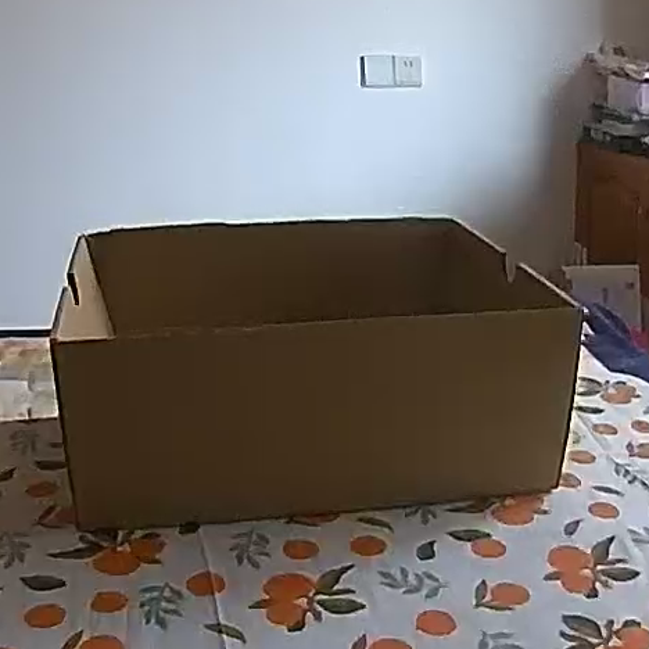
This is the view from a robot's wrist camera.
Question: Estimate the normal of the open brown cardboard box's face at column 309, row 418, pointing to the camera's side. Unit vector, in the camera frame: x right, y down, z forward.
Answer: x=0.21, y=0.38, z=-0.90

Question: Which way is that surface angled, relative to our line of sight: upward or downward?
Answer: Down

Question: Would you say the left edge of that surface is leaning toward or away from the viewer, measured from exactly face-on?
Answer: Toward

